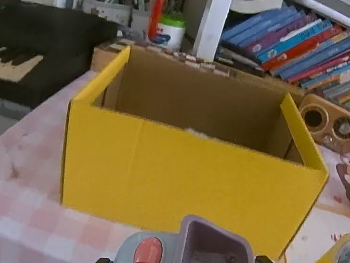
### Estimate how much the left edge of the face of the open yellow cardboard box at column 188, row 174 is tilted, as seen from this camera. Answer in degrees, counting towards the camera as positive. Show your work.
Normal (right, down, forward): [-0.11, 0.44, -0.89]
Result: -5

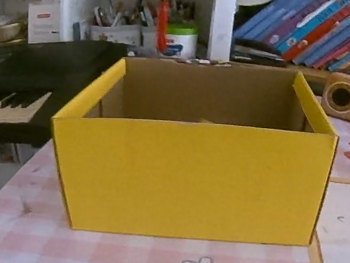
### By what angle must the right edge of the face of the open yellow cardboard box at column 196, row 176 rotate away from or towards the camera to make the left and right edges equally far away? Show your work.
Normal (right, down, forward): [-0.15, 0.42, -0.90]
Result: turn it 6 degrees away from the camera

